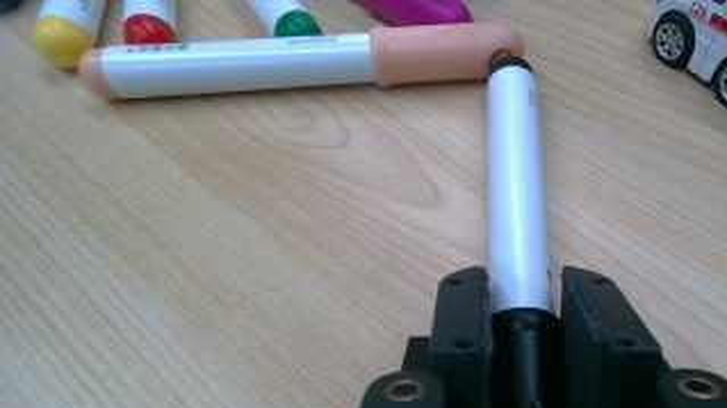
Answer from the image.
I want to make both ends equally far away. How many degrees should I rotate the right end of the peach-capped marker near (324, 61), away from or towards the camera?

turn it 14 deg away from the camera

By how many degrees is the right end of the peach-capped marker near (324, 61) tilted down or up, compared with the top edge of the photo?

4 deg up

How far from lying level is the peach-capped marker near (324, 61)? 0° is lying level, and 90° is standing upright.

1 deg

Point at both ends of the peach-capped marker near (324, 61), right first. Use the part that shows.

(523, 47) and (81, 78)

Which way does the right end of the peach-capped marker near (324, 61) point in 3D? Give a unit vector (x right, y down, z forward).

[0.98, -0.09, -0.18]

